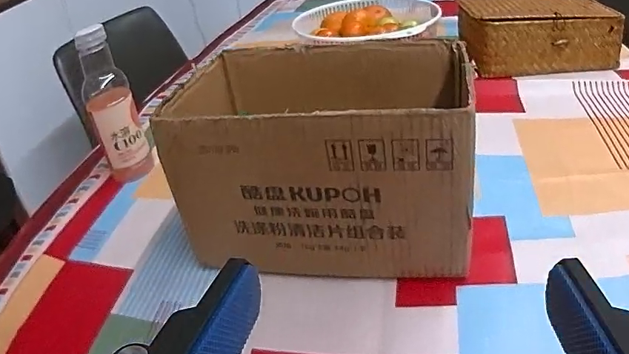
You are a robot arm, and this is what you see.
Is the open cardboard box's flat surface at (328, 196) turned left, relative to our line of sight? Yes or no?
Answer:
yes
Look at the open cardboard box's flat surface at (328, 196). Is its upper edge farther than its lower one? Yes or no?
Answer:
no
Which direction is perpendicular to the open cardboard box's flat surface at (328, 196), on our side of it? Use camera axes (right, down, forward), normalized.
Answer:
x=-0.23, y=0.59, z=-0.78
